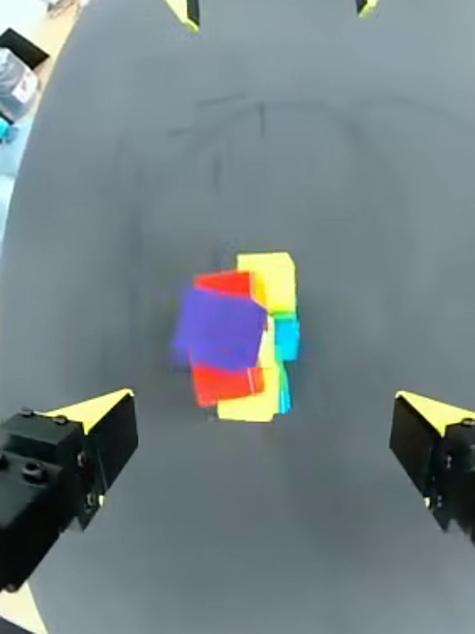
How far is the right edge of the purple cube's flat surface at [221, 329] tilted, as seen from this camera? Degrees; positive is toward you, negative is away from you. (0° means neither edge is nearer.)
17
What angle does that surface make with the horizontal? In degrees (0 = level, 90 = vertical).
1°
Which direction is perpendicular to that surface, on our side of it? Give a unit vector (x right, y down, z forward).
[-0.26, -0.09, -0.96]
